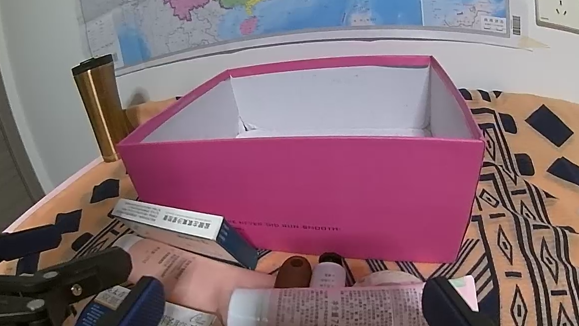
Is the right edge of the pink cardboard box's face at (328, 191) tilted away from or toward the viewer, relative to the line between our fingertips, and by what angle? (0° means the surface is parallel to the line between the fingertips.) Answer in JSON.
{"direction": "toward", "degrees": 18}
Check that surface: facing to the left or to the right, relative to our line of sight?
Left
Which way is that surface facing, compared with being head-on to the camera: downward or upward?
Down
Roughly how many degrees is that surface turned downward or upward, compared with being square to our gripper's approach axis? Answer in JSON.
{"direction": "down", "degrees": 25}
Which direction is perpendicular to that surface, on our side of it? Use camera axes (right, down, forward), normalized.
[-0.31, 0.53, -0.78]
